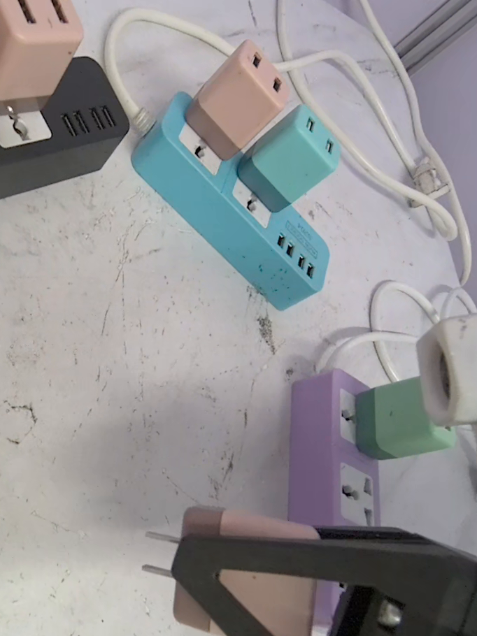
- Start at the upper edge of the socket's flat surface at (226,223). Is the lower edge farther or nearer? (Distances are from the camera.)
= farther
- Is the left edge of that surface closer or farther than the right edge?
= farther
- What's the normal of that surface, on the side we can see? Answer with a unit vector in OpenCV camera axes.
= [-0.17, 0.69, -0.71]
